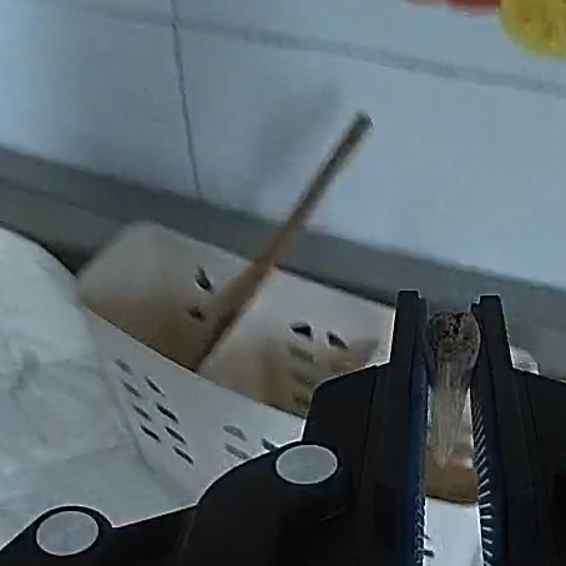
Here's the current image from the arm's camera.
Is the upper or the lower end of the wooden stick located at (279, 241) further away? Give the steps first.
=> Ends: upper (370, 118); lower (189, 364)
Axis, lower to upper (right, down, forward): [0.47, -0.61, -0.64]
Result: The lower end
